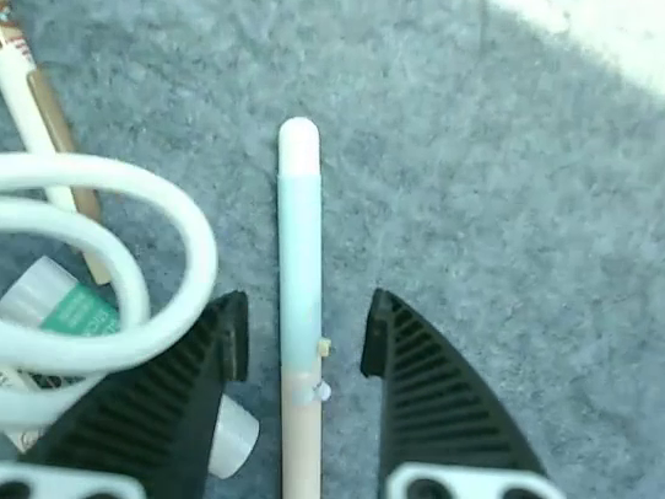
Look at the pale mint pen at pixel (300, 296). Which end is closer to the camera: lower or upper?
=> upper
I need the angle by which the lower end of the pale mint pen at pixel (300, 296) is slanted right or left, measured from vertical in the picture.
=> 0°
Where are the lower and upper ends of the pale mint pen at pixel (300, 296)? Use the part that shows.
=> (301, 498) and (299, 117)
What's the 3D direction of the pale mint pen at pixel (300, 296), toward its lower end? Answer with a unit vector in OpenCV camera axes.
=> [-0.01, 0.97, 0.26]
